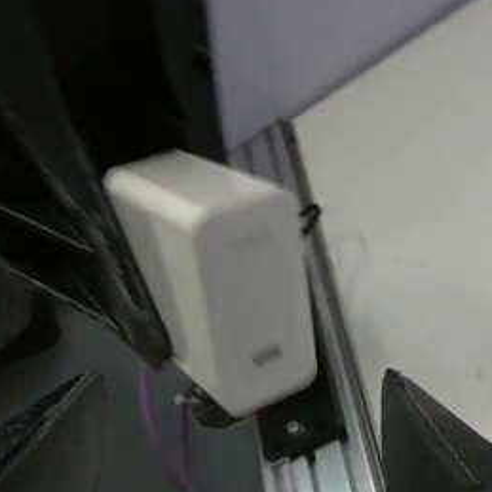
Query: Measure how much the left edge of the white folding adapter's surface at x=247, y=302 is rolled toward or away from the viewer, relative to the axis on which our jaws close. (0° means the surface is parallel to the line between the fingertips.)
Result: 25 degrees toward the viewer.
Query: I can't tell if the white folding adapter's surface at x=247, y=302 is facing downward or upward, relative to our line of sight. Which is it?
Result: Downward.
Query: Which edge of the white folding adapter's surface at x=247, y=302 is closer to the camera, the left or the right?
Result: The left edge.
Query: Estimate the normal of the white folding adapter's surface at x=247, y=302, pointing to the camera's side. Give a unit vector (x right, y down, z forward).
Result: (0.39, 0.31, -0.87)
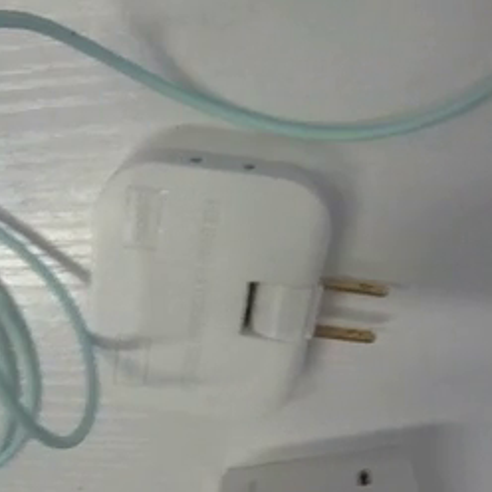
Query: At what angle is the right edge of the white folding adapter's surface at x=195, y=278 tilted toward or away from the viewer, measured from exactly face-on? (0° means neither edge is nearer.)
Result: 5 degrees toward the viewer.
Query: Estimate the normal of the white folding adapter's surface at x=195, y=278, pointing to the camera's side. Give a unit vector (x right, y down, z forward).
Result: (-0.03, 0.28, -0.96)
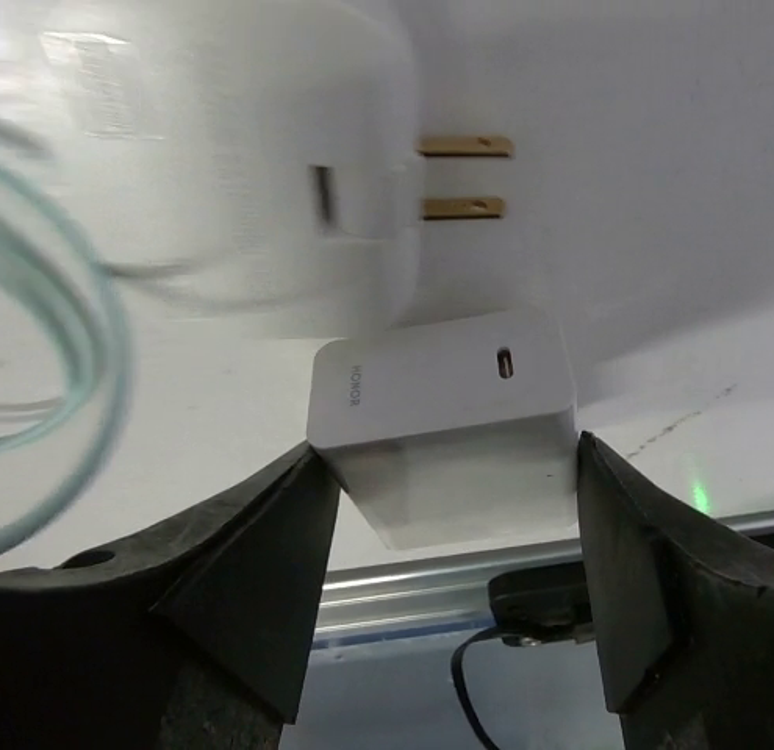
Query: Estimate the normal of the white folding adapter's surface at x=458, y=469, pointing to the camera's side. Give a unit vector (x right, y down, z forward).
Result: (0.00, 0.79, -0.62)
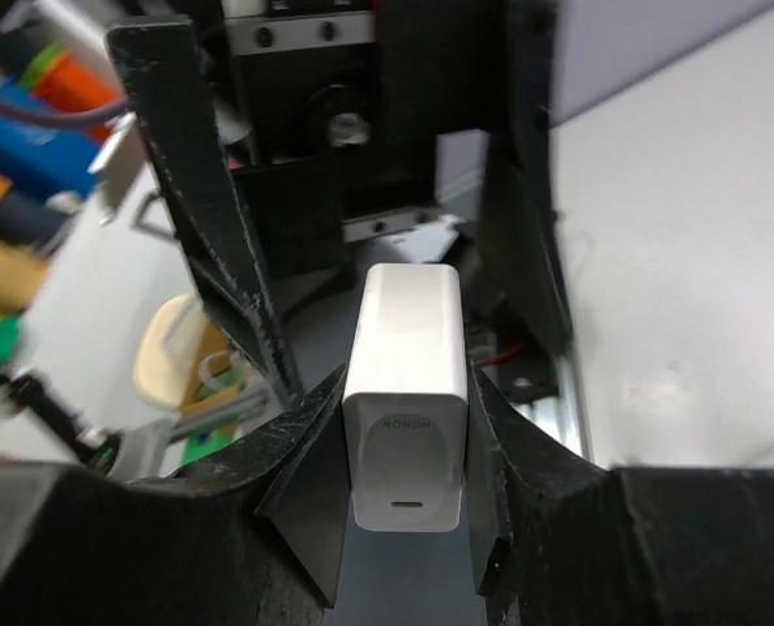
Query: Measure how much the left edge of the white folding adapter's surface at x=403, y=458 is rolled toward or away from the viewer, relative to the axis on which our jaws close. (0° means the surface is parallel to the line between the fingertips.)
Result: 1 degree toward the viewer.
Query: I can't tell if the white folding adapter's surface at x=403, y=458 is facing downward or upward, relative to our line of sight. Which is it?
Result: Downward.
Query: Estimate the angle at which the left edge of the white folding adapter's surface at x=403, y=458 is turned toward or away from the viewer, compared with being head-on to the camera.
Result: 2 degrees away from the viewer.
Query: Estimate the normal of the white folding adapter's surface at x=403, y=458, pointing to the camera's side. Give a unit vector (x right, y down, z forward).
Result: (-0.06, 0.52, -0.85)
